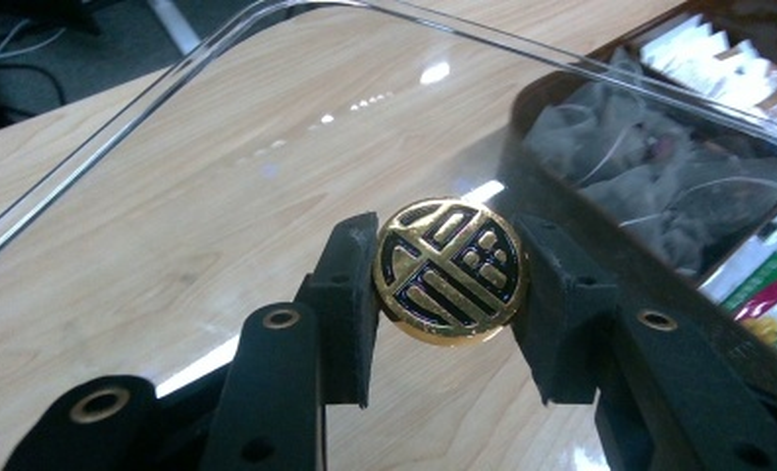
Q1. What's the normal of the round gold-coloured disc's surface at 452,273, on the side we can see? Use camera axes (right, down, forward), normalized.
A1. [-0.04, -0.46, -0.89]

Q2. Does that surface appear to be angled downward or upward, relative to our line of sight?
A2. up

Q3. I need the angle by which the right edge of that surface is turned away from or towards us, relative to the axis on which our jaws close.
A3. 0°

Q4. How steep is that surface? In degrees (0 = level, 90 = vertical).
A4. 6°

